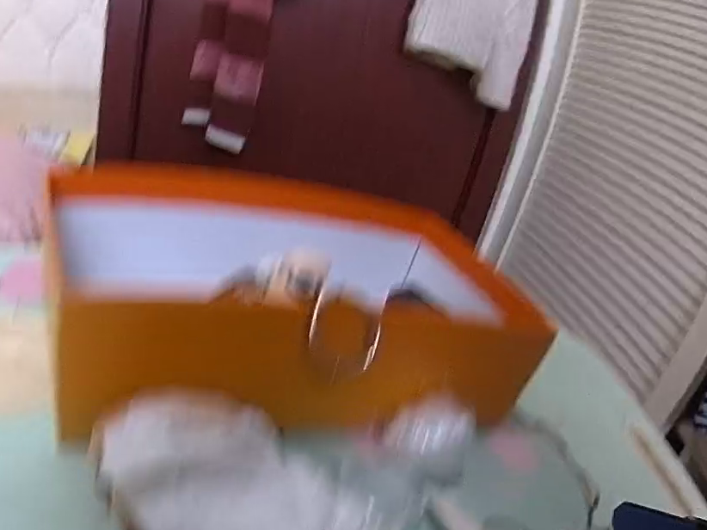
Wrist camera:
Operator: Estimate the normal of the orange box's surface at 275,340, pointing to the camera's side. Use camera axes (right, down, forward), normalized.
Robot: [0.45, 0.51, -0.73]
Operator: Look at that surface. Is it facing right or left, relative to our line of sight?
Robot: Right
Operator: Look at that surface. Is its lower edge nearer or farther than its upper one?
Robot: Farther
